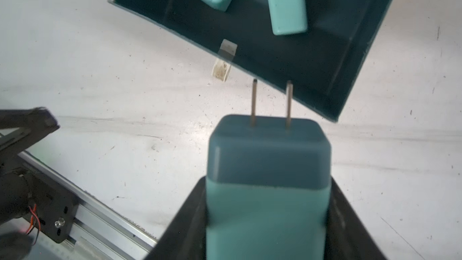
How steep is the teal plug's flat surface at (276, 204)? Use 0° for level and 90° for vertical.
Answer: 11°
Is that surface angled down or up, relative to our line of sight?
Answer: down
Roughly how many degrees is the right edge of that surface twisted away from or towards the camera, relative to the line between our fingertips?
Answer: towards the camera by 1°
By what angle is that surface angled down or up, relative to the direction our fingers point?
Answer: up by 23°
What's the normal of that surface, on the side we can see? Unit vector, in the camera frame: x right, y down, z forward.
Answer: x=-0.18, y=0.33, z=-0.93
